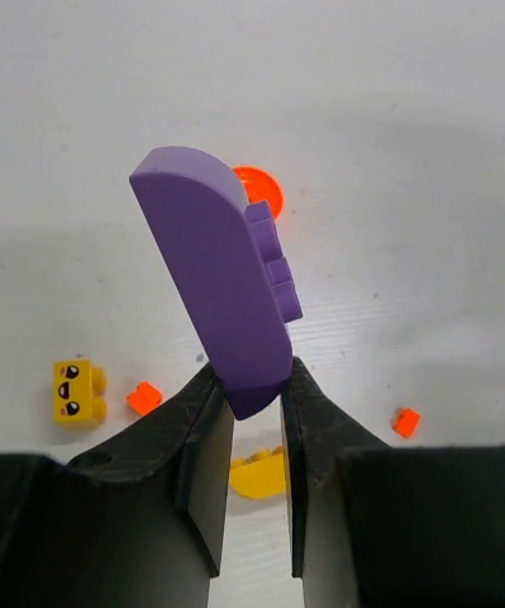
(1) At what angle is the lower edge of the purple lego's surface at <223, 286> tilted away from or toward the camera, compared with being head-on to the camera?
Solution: away by 21 degrees
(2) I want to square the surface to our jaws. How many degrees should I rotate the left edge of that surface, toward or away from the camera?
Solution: 0 degrees
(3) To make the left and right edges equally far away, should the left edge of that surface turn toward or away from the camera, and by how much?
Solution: turn it toward the camera by 5 degrees
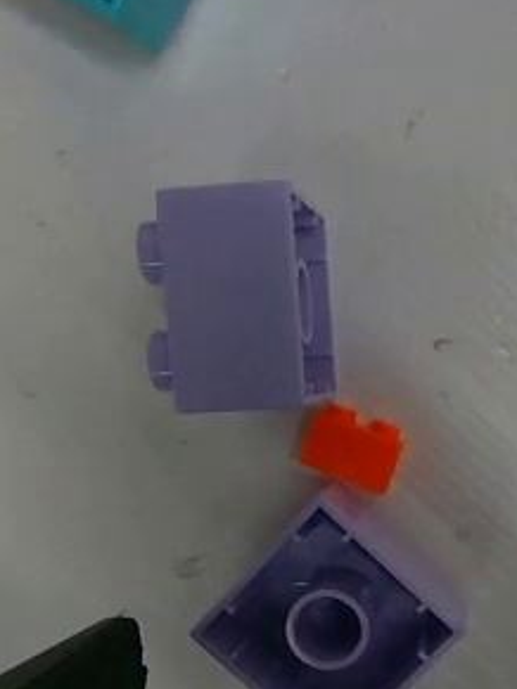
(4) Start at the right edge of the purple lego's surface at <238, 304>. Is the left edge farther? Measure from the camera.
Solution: yes
